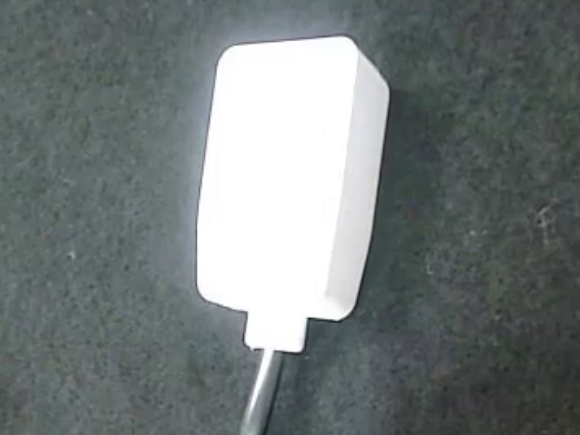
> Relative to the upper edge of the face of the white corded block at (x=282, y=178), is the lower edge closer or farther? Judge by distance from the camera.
Closer.
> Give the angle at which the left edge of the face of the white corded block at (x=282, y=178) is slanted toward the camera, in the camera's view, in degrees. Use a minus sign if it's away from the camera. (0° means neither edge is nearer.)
-29
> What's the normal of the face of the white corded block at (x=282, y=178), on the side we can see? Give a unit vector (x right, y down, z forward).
(-0.46, -0.22, -0.86)
